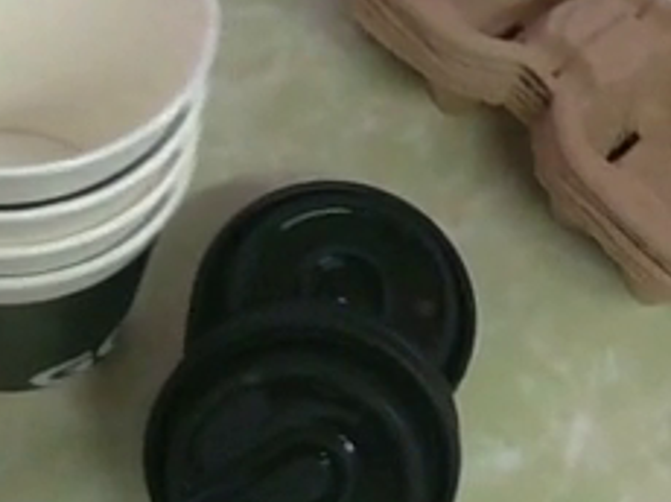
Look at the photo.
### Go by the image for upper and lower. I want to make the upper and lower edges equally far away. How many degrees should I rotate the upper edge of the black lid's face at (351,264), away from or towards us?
Turn it 23° towards us

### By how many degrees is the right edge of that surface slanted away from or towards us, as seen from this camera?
8° away

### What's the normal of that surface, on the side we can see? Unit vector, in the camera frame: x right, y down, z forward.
x=0.11, y=-0.40, z=-0.91

